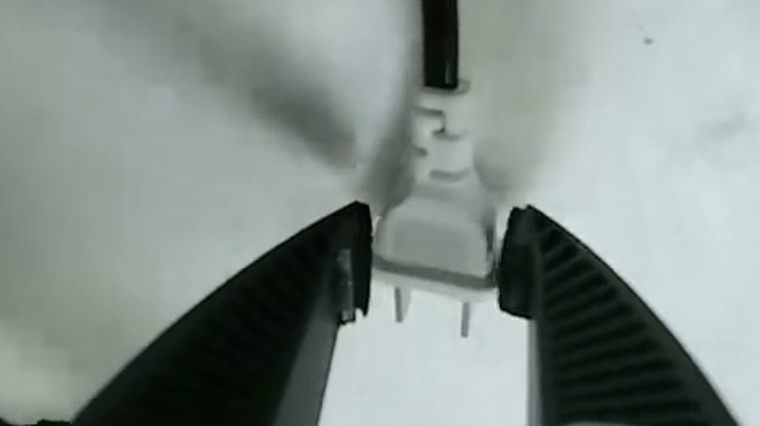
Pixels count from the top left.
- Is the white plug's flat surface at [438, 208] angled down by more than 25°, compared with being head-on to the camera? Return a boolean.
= true
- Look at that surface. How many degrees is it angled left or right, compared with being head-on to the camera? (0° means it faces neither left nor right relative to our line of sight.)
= 12° left
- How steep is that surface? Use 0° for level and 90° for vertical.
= 11°
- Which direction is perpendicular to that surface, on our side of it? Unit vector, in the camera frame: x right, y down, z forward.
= (-0.23, 0.60, -0.77)
